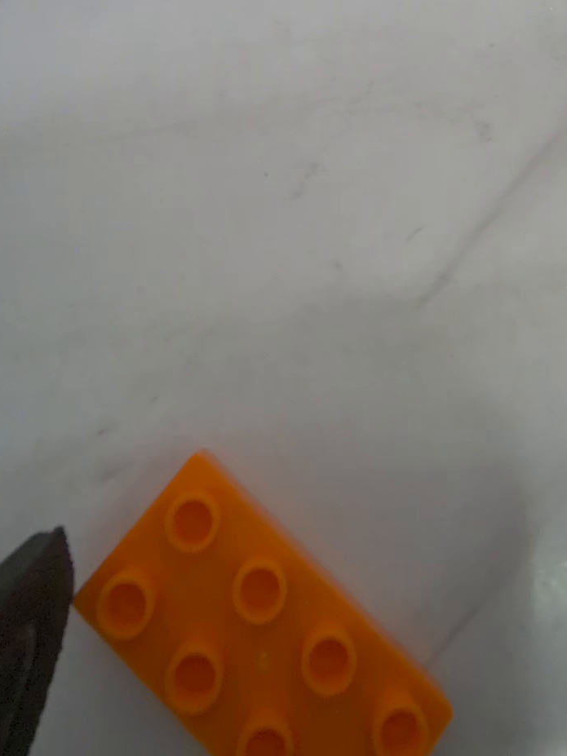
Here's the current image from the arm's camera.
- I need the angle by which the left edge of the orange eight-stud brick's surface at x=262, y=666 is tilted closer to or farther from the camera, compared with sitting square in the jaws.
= Closer by 6 degrees
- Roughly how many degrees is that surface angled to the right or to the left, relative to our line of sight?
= Left by 1 degree
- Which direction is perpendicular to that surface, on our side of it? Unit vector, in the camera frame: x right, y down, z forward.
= x=0.00, y=-0.05, z=-1.00
